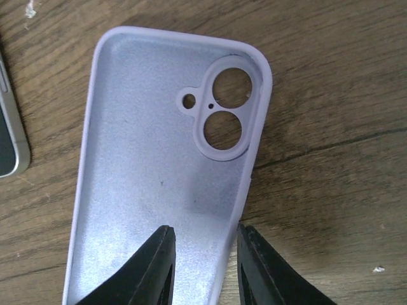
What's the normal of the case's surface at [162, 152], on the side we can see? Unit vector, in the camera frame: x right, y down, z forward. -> [-0.24, 0.11, -0.96]
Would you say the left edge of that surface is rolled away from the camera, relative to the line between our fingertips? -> yes
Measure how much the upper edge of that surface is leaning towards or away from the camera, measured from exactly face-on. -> 7° towards the camera
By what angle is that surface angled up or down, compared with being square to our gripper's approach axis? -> 18° up
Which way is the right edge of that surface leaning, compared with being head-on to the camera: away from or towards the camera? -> towards the camera
